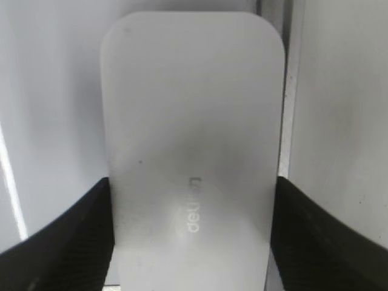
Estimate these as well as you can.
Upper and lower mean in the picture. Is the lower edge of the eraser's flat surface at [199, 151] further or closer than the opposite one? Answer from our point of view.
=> Further.
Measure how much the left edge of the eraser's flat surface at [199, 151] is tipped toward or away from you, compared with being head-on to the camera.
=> 3 deg toward me.
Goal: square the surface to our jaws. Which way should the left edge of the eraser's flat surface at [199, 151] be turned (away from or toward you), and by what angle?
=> Turn it 1 deg away from me.
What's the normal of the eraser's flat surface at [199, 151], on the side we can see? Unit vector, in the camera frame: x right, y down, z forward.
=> (0.04, 0.25, -0.97)
